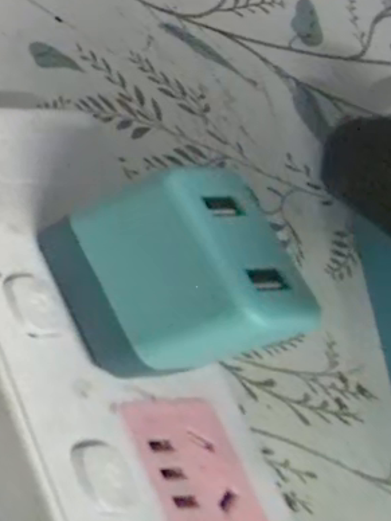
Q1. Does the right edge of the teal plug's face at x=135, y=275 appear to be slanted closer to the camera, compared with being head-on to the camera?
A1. Yes

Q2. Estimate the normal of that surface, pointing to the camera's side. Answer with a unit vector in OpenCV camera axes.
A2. x=-0.57, y=0.14, z=-0.81

